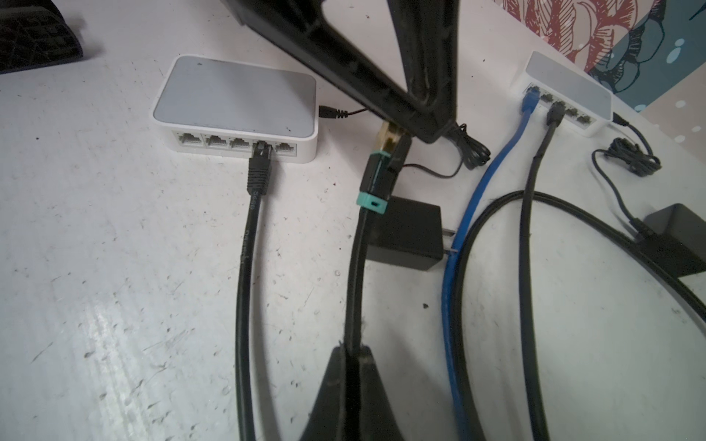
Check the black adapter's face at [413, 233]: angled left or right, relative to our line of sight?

right

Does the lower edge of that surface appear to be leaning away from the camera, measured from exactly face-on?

no

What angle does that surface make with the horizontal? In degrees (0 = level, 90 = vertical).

1°

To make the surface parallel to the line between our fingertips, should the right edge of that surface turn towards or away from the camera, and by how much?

turn it 10° towards the camera

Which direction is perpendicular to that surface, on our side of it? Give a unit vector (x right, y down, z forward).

x=0.18, y=-0.45, z=-0.88

